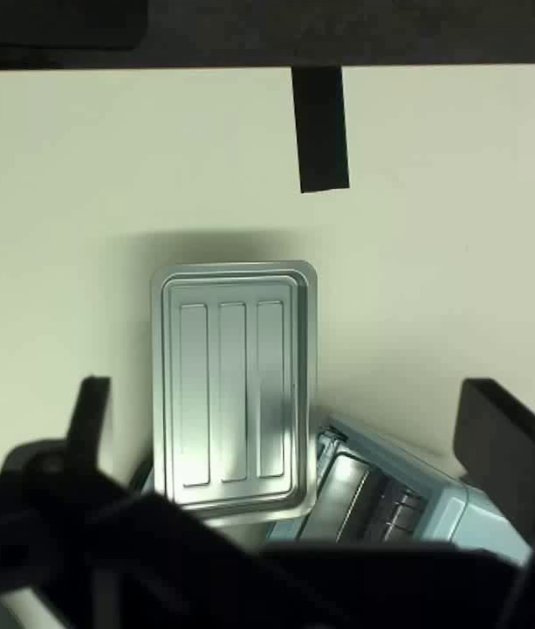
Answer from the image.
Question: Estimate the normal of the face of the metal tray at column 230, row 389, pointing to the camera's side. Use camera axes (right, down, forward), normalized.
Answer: (0.40, 0.11, -0.91)

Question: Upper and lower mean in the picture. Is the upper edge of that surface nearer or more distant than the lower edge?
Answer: nearer

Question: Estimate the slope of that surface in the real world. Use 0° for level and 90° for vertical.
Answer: 2 degrees

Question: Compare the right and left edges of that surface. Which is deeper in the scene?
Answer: right

